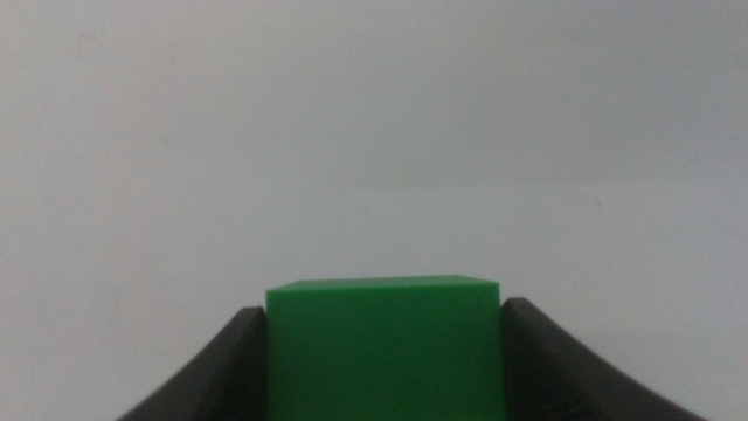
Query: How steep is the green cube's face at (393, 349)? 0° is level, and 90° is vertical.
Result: 3°.
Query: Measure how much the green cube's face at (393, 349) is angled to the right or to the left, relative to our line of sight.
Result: 4° to the right.
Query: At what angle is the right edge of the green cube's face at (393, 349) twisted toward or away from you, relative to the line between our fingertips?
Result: 2° away from me.
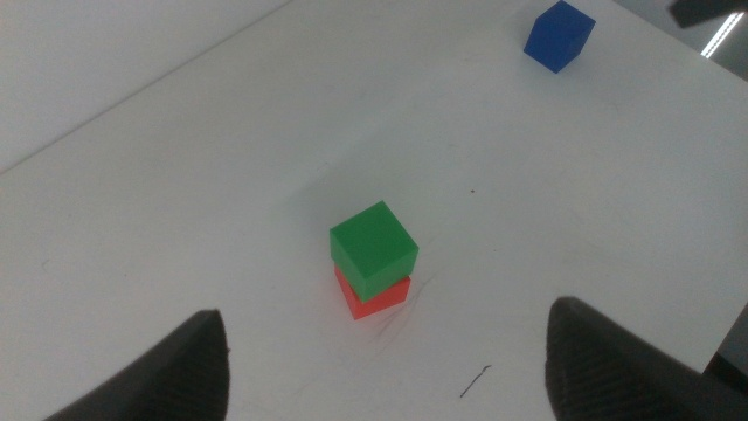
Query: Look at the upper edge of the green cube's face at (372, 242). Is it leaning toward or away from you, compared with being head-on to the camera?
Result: Away from me.
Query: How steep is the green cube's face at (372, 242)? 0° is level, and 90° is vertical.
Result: 7°.
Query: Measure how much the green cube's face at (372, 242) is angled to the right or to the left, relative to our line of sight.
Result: 5° to the right.
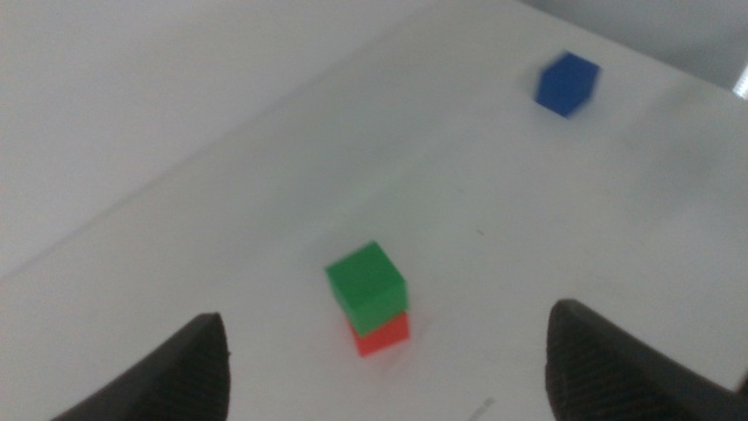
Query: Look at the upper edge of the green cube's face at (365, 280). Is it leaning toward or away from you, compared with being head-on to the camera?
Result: Away from me.
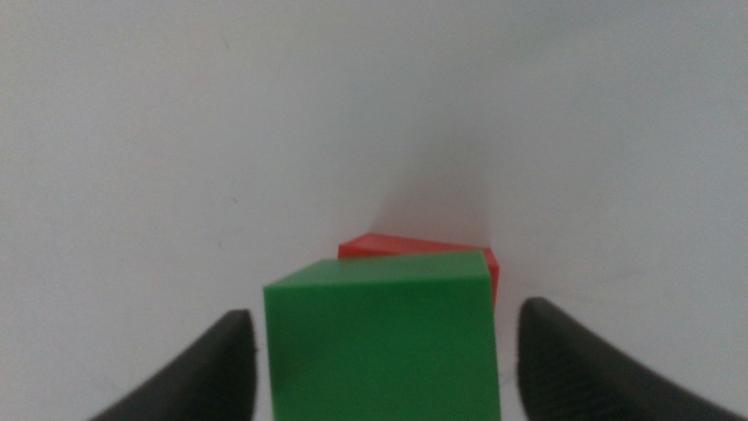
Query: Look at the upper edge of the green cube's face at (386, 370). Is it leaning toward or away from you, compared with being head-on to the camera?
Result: Toward me.
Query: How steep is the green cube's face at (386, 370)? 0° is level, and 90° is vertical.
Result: 7°.
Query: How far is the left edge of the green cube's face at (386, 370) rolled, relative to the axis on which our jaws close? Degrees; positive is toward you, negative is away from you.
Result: -6
